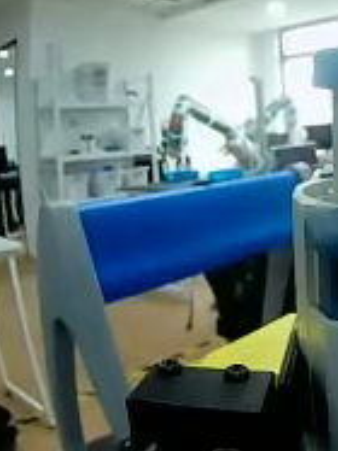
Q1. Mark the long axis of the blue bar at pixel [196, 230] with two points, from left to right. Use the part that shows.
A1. [89, 255] and [304, 203]

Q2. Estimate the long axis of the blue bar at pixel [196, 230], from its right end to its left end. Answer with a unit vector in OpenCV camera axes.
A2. [-0.76, 0.17, -0.63]

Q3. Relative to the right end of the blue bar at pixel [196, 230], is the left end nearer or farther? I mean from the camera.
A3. Nearer.

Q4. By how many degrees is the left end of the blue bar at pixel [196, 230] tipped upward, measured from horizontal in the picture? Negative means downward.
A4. -14

